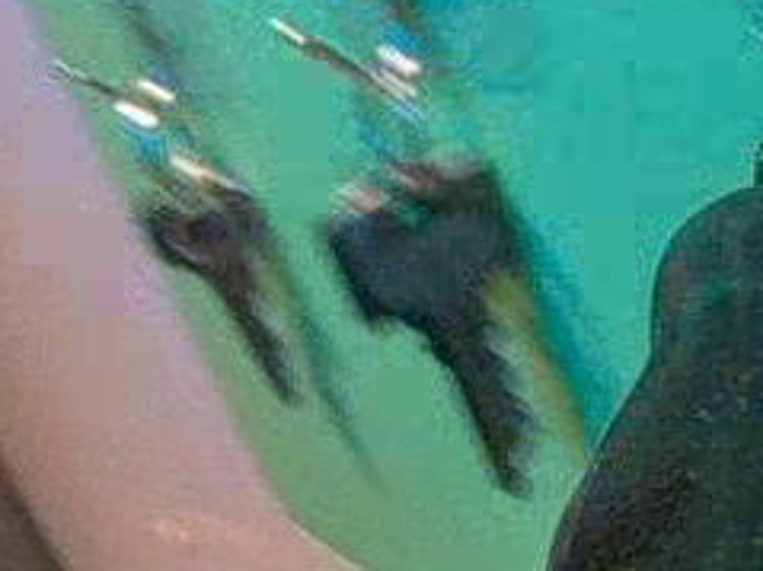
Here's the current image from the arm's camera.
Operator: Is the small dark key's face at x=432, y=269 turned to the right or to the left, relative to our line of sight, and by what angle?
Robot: to the right by 9°
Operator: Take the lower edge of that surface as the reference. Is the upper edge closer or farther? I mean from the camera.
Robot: closer
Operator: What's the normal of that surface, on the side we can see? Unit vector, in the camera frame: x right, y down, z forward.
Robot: [0.12, 0.34, -0.93]
